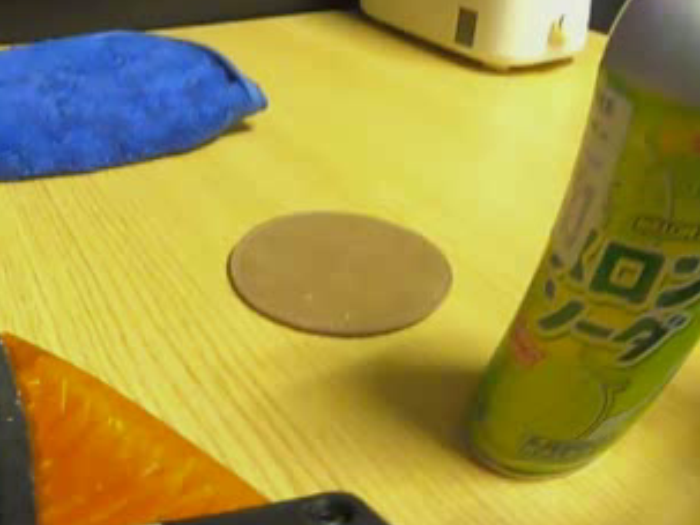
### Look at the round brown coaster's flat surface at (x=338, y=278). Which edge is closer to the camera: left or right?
the left edge

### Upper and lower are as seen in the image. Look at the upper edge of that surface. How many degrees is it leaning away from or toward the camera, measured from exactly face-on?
away from the camera by 54°

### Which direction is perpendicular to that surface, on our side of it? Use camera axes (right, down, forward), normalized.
[0.15, -0.81, -0.56]

